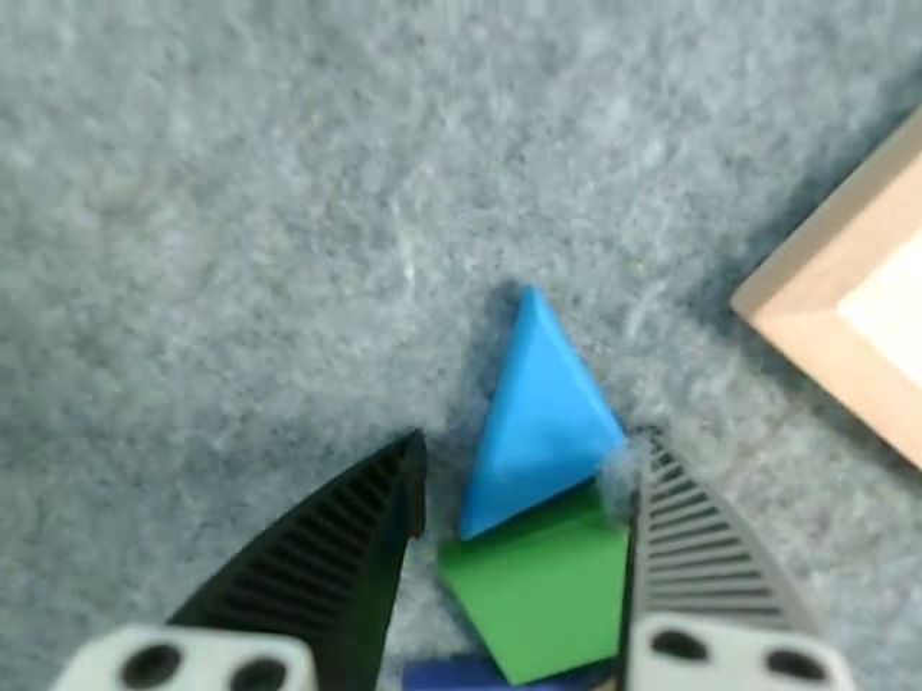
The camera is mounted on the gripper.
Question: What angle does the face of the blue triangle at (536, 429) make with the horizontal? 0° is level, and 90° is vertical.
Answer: 6 degrees

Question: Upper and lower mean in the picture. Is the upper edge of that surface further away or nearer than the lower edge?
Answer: nearer

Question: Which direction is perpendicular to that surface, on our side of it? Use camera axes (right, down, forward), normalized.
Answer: [0.00, 0.35, -0.94]

